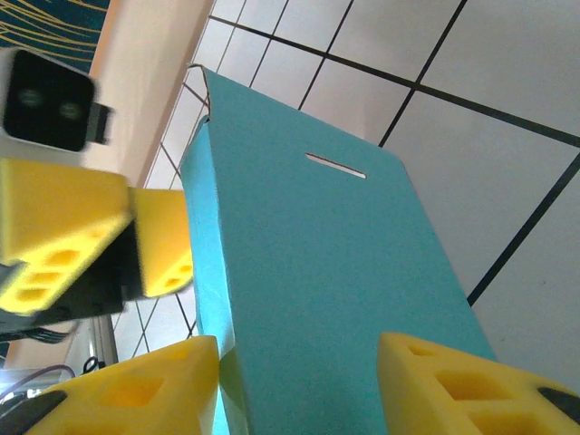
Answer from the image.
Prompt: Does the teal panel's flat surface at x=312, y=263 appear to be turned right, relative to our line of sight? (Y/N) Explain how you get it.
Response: Normal (right, down, forward): (0.58, -0.52, -0.63)
Result: Y

